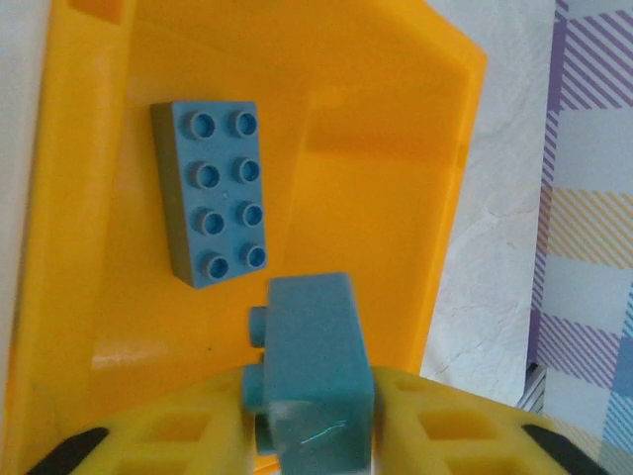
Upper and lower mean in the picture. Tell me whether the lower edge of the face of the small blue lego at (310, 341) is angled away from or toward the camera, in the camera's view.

Toward.

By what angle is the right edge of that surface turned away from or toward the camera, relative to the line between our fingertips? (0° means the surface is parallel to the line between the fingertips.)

1 degree toward.

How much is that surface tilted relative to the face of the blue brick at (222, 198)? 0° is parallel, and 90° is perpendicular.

77 degrees.

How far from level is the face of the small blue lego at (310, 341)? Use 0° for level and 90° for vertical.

78 degrees.

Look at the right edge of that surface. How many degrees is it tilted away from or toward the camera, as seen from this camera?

3 degrees toward.

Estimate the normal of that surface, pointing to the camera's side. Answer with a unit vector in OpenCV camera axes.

[-0.02, -0.84, -0.54]

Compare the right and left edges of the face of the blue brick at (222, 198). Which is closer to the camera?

Left.

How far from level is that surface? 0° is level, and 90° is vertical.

6 degrees.

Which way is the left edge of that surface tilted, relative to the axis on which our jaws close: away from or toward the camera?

Toward.

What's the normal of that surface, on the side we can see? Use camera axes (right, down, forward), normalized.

[0.59, 0.21, -0.78]

